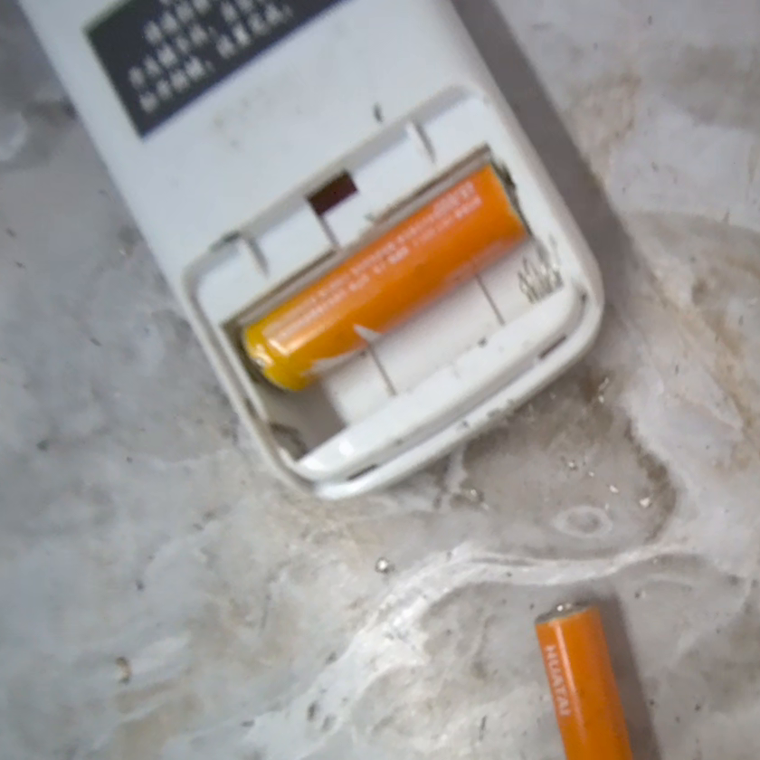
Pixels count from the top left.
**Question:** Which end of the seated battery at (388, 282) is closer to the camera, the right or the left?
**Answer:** The right end

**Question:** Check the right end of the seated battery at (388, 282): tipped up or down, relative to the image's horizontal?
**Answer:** Up

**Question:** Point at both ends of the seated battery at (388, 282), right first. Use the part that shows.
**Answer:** (512, 200) and (257, 369)

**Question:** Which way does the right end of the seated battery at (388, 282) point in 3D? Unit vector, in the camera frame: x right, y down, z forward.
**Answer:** x=0.80, y=-0.54, z=-0.25

